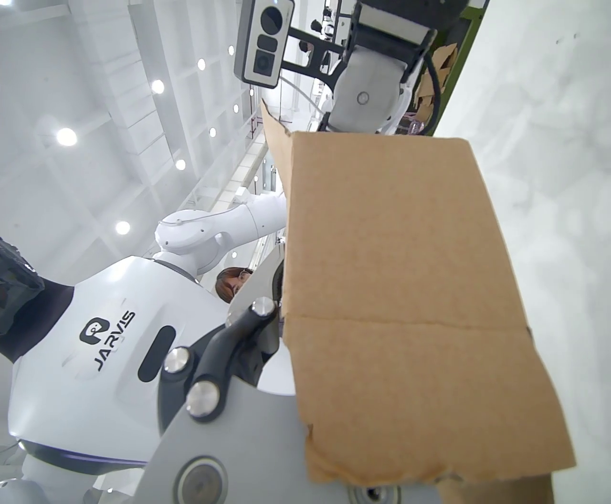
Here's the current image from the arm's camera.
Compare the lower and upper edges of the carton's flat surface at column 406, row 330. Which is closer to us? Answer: Lower.
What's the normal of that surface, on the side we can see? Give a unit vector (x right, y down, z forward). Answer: x=0.03, y=-0.45, z=-0.89
